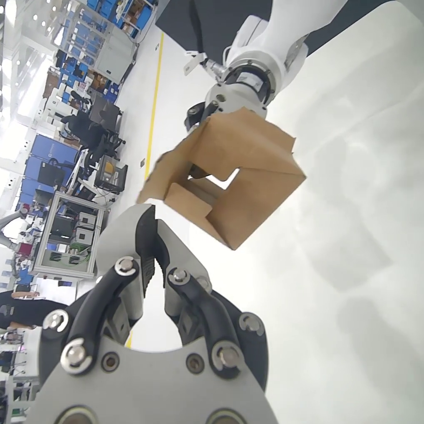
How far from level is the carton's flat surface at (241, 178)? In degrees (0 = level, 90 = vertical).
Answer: 52°
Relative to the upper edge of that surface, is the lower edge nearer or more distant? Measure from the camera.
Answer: more distant
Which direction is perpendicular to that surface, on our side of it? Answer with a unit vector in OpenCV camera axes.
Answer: (-0.04, 0.30, -0.95)
